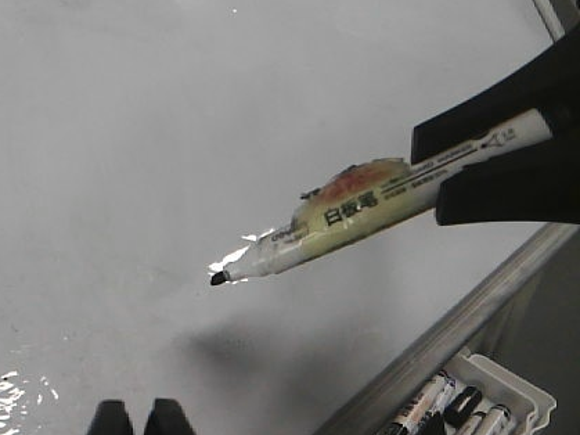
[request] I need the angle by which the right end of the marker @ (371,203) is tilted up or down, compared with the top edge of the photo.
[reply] 27 deg up.
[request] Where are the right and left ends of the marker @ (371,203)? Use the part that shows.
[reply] (563,106) and (211,283)
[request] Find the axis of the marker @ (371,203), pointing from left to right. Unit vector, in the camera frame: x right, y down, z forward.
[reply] (0.88, -0.46, -0.14)
